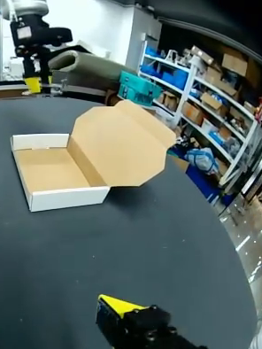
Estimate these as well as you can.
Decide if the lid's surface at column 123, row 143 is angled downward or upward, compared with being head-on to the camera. up
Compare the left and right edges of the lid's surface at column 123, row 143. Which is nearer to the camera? right
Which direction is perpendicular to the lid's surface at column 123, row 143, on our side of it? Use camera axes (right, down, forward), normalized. (-0.15, -0.52, -0.84)
